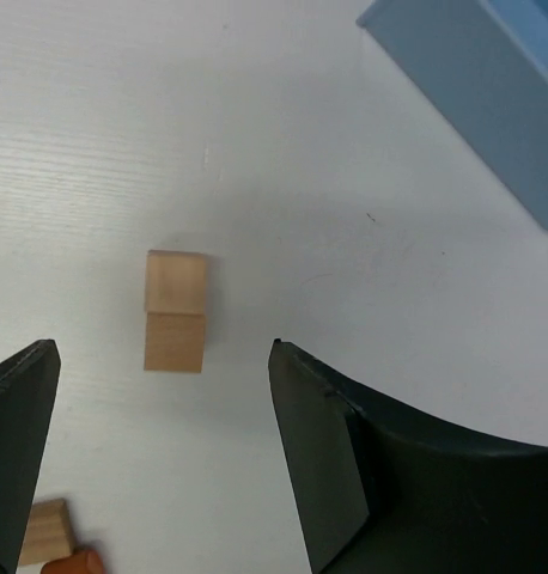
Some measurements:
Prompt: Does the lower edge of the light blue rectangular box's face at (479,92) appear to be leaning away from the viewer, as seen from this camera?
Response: yes

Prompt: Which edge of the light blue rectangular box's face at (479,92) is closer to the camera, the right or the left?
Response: right

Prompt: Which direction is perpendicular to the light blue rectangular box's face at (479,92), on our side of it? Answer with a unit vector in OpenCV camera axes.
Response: x=-0.69, y=0.72, z=-0.06

